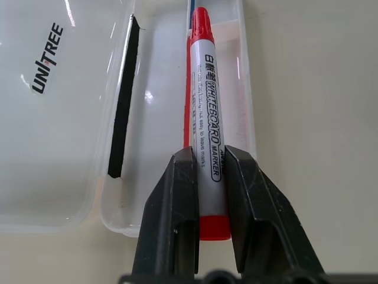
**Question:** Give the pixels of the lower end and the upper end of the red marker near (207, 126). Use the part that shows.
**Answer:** (216, 240) and (198, 7)

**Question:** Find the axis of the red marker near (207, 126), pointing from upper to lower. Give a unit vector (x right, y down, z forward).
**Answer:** (0.03, 0.87, -0.49)

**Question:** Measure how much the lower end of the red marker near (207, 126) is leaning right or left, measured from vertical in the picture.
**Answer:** 4° right

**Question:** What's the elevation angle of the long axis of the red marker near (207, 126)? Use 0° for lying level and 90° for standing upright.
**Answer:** 6°

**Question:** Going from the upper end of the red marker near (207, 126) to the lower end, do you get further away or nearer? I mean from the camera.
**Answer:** nearer

